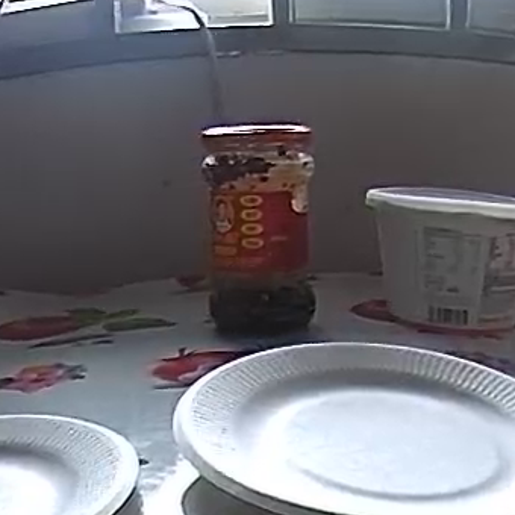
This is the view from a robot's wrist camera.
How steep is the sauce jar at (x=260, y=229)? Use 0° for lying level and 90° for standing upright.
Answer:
87°
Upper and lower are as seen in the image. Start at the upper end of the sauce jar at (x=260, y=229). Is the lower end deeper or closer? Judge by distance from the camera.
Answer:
deeper
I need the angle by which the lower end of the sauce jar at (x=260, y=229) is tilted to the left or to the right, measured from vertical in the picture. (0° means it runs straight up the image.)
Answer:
5° right
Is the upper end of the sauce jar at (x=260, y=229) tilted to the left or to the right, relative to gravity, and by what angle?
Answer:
3° left
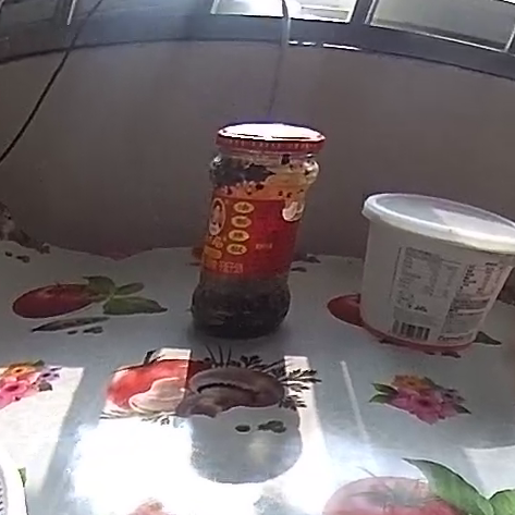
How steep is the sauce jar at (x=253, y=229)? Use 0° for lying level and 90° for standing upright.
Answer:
89°
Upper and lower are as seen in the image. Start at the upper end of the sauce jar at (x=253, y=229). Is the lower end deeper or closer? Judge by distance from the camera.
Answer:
deeper
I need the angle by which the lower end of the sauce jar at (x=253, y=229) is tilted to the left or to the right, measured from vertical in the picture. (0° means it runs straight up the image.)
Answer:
10° left
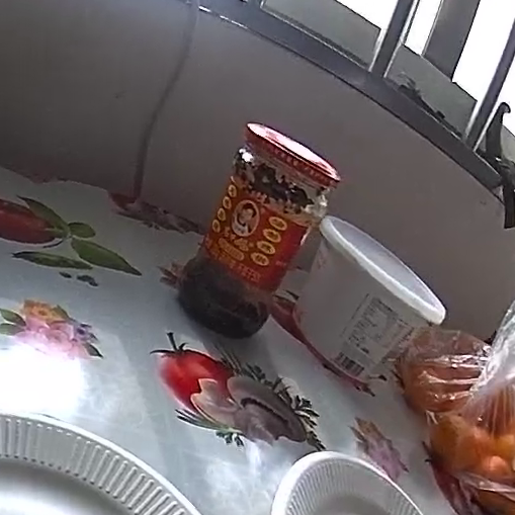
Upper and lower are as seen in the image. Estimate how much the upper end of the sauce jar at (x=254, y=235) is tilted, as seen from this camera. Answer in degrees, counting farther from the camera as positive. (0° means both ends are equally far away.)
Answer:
-15
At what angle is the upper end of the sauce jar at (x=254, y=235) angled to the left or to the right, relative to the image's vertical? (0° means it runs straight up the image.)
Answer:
25° right
